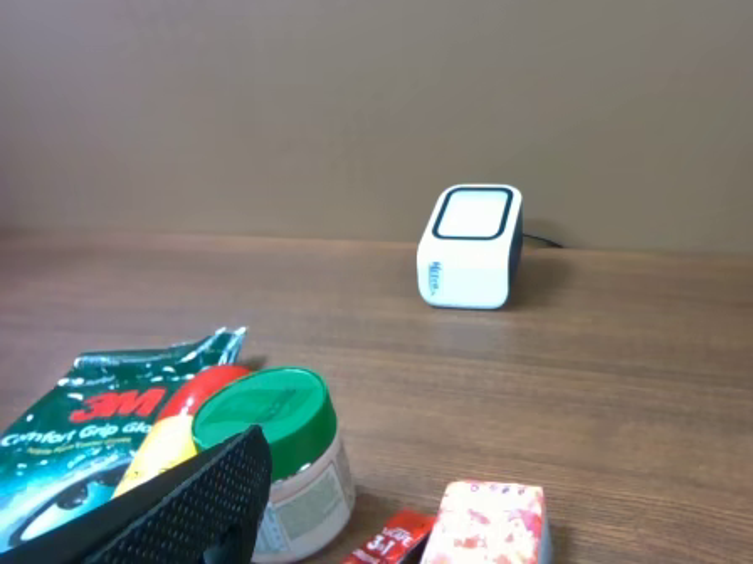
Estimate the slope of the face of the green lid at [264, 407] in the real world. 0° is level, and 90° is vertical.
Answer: 2°
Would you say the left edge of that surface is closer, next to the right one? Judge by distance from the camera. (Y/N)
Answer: N
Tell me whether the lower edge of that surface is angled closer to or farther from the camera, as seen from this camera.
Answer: closer
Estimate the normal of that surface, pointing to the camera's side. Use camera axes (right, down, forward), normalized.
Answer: x=-0.17, y=-0.88, z=-0.44
